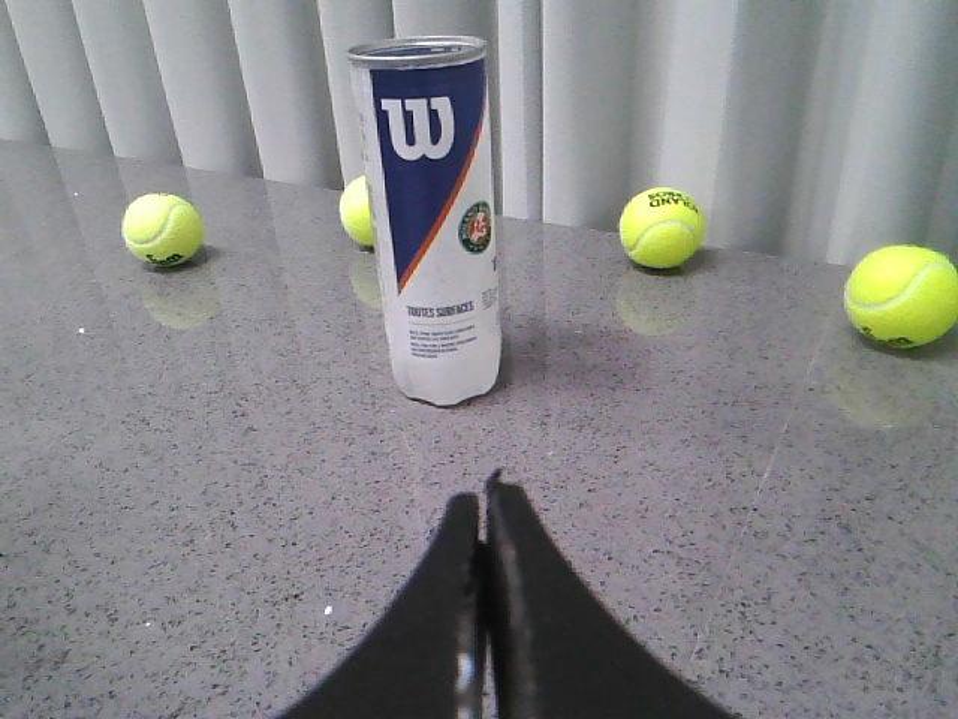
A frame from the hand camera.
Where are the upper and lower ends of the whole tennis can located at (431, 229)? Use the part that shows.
(410, 38) and (450, 404)
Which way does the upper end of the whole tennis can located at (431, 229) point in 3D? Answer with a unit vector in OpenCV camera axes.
(-0.07, -0.83, -0.55)
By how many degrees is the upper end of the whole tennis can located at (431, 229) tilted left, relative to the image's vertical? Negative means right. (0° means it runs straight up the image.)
6
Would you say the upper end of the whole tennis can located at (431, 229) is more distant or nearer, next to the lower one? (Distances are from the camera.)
Nearer.
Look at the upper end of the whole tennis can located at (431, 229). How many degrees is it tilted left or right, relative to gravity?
1° left.
